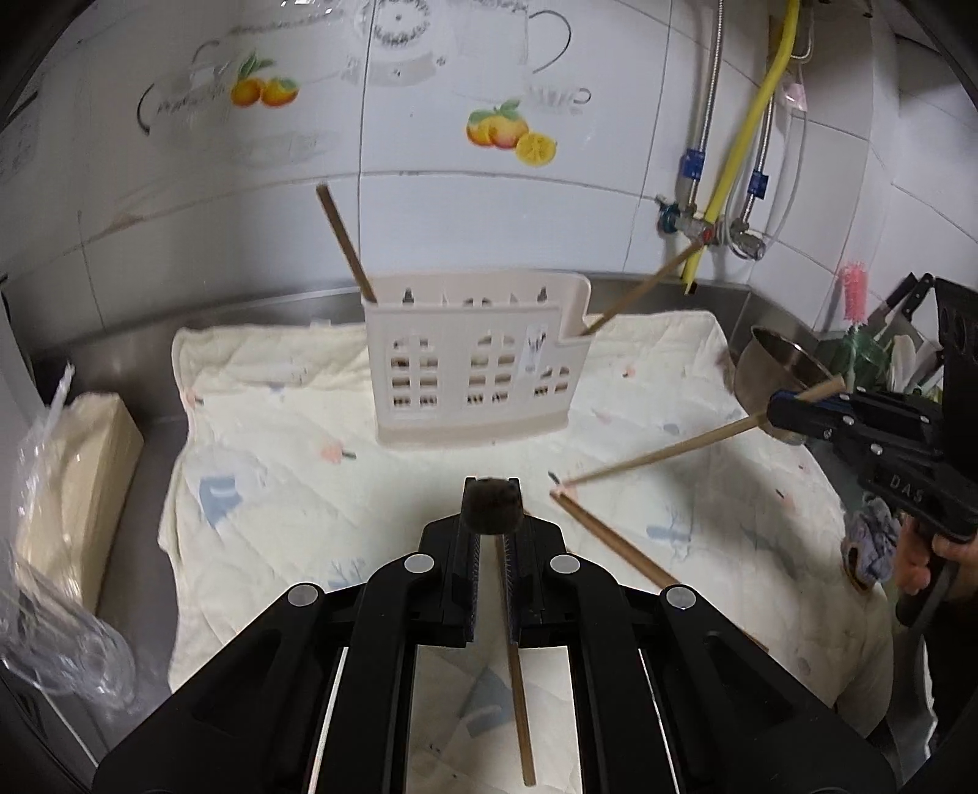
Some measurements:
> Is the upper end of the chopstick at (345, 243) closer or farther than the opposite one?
Closer
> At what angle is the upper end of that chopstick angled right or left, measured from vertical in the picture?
24° left
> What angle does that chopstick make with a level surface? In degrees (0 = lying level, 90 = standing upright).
67°
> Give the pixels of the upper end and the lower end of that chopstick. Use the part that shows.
(319, 183) and (373, 304)
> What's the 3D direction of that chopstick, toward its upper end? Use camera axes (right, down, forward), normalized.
x=-0.11, y=-0.51, z=-0.86
